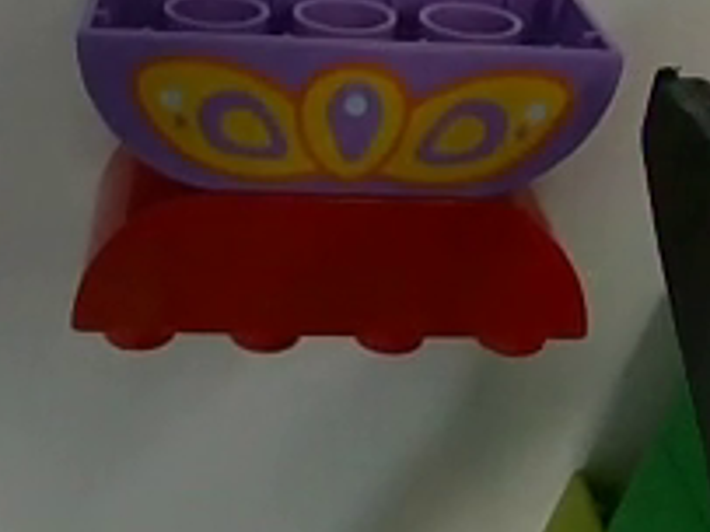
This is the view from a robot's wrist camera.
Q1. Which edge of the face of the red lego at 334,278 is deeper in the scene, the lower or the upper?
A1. the lower edge

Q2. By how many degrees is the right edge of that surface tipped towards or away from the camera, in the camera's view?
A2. 3 deg away from the camera

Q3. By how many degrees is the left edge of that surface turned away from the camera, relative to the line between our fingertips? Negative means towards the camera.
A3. -4

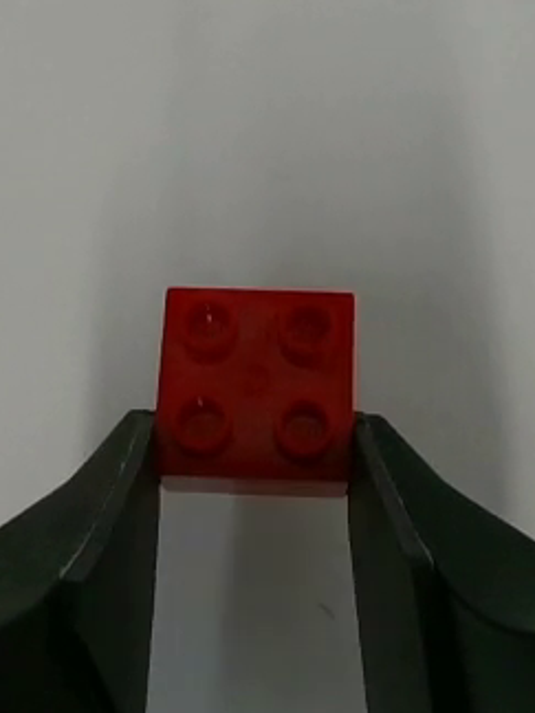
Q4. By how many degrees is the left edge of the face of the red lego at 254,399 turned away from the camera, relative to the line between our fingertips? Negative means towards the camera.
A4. 2

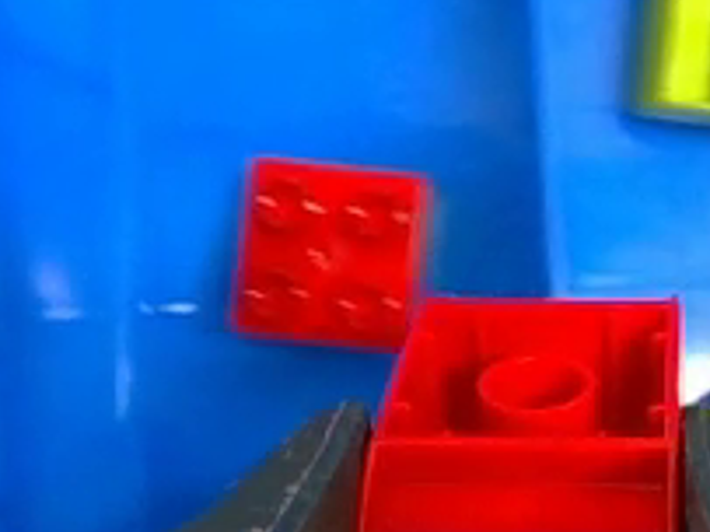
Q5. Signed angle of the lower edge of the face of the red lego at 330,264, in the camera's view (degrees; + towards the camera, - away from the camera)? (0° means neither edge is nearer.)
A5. 1

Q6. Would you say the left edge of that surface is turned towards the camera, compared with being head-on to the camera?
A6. no

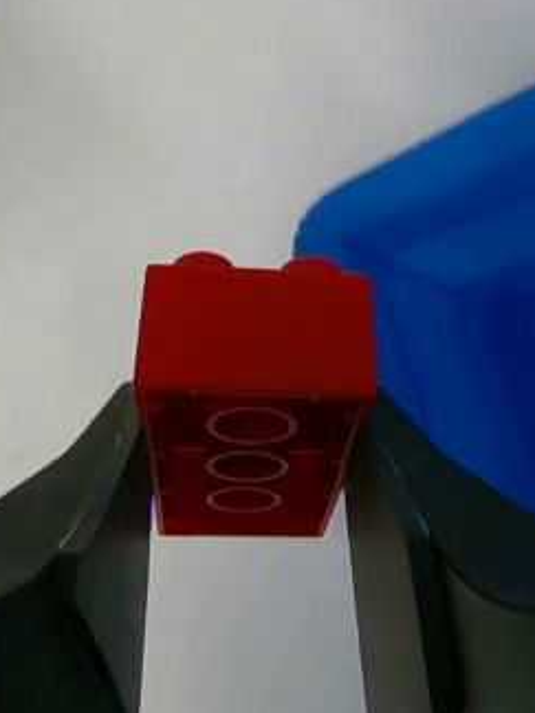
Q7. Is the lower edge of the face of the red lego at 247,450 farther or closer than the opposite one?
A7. farther

